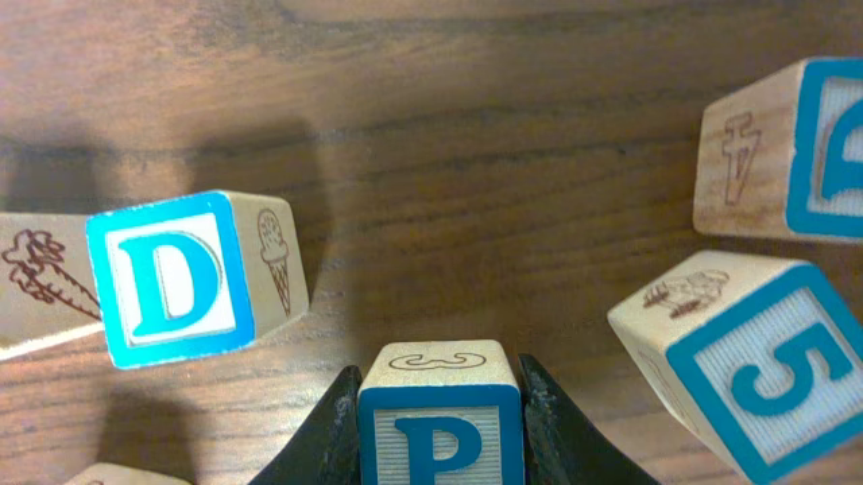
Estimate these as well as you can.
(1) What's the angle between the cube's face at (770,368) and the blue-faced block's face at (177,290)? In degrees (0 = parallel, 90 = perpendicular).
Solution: 1 degree
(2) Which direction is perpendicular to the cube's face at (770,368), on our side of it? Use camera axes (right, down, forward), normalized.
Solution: [-0.07, 0.03, -1.00]
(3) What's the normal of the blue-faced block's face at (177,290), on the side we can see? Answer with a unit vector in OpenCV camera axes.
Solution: [-0.06, 0.03, -1.00]
